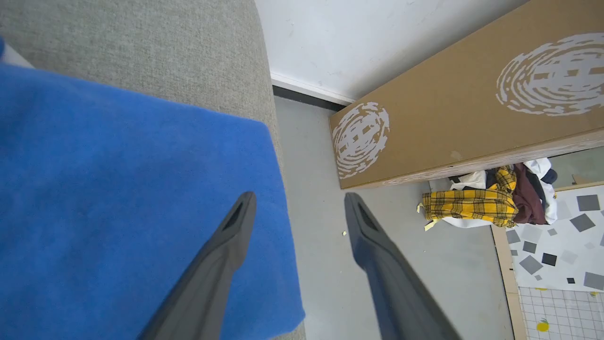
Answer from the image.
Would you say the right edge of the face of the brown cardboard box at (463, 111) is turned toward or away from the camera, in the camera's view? toward the camera
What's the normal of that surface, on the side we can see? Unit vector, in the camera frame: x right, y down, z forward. (-0.82, -0.05, -0.58)
